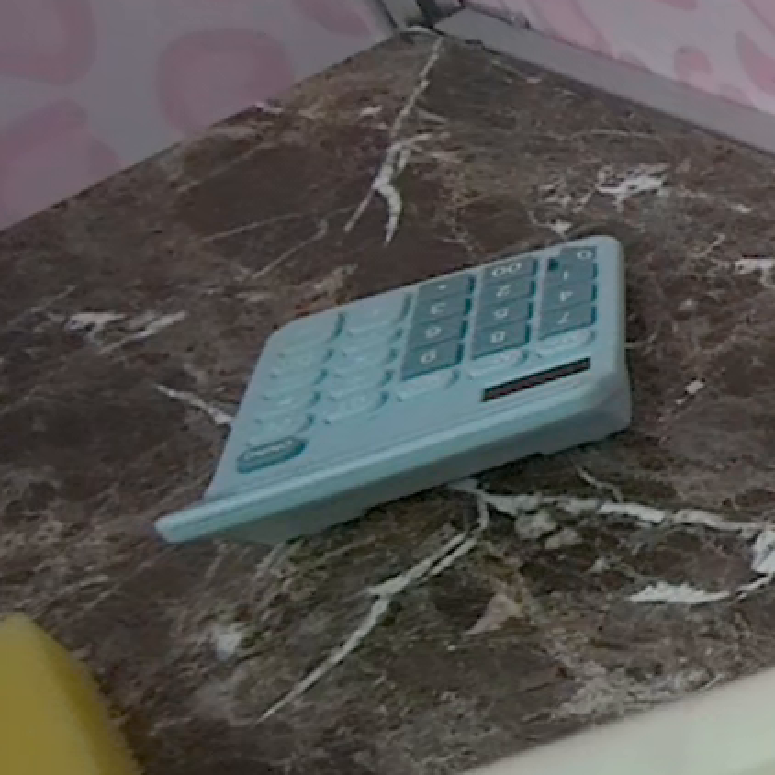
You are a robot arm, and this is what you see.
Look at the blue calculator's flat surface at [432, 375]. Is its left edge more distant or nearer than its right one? More distant.
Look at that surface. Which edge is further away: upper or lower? The upper edge.
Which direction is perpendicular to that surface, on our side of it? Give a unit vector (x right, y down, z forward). x=-0.44, y=-0.78, z=-0.44
